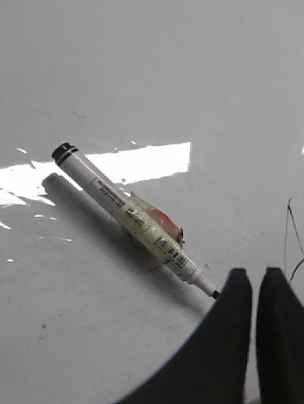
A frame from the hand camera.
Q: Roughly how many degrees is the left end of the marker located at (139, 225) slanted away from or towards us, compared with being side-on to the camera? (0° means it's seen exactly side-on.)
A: away by 1°
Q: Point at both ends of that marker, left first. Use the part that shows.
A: (57, 148) and (216, 298)
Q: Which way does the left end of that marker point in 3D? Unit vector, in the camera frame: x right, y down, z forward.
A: [-0.71, -0.70, 0.04]
